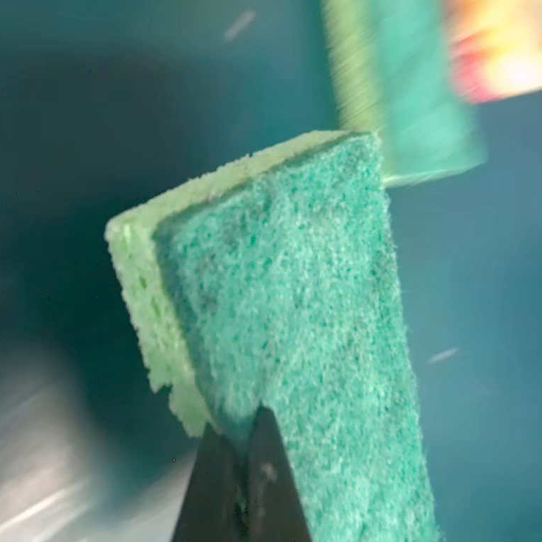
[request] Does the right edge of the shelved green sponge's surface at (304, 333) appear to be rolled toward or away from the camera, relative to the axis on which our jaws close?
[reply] away
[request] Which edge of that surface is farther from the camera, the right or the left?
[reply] the right edge
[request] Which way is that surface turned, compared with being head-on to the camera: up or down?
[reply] down
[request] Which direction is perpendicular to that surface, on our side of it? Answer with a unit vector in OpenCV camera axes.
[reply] [0.73, 0.09, -0.68]
